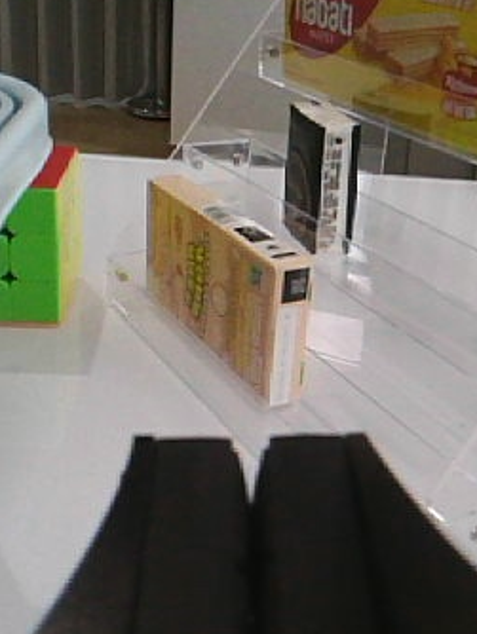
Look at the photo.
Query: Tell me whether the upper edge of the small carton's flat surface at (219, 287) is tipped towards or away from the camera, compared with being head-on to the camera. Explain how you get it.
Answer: Normal (right, down, forward): [-0.87, 0.17, -0.47]
Result: towards
